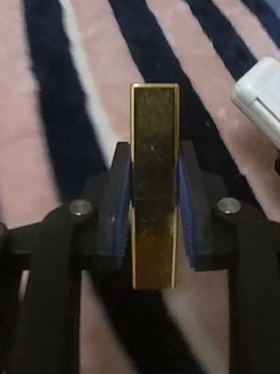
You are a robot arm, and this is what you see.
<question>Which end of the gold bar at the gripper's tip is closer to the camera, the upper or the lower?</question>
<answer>upper</answer>
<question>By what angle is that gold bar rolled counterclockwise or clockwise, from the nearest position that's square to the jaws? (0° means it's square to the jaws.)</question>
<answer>1 deg clockwise</answer>
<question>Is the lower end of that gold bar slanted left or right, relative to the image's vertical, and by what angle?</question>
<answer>1 deg left</answer>
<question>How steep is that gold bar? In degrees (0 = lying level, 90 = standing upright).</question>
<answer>30 deg</answer>
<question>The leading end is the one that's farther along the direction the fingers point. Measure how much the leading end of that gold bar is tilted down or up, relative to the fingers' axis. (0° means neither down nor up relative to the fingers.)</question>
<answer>66 deg up</answer>
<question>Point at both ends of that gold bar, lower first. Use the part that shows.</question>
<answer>[151, 289] and [157, 84]</answer>
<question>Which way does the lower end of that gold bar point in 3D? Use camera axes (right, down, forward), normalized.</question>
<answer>[-0.02, 0.97, 0.24]</answer>
